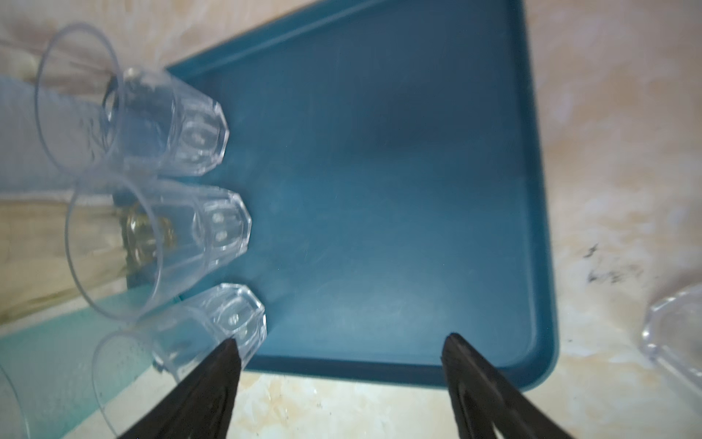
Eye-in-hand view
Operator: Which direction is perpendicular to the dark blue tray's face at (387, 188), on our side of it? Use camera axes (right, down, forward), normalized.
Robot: x=-0.27, y=0.10, z=-0.96
